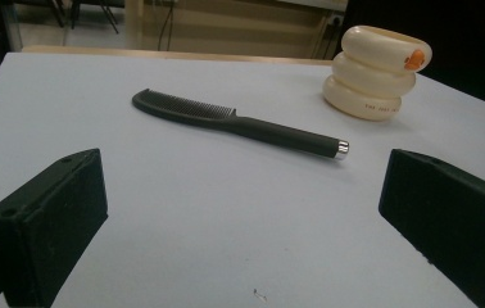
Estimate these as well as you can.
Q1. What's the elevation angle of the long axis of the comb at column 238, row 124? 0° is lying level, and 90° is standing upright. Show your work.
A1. Ends: left column 133, row 97; right column 347, row 153
Axis, right to left (right, down, forward): [-0.96, -0.27, 0.11]
Up: [0.23, -0.80, -0.55]
Result: 4°

